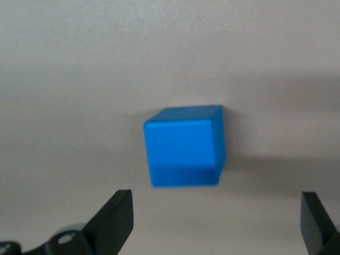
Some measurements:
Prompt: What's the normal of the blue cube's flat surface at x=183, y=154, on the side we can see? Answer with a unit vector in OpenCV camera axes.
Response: [-0.25, 0.25, -0.93]

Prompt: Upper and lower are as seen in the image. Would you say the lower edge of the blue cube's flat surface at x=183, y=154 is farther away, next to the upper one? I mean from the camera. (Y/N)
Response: Y

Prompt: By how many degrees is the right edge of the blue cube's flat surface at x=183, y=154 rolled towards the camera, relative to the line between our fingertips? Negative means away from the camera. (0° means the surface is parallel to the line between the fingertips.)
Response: 2

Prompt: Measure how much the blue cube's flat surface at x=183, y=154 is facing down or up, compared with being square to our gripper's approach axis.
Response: down by 2°

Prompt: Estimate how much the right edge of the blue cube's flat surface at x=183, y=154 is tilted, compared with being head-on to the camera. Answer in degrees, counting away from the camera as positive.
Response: -13

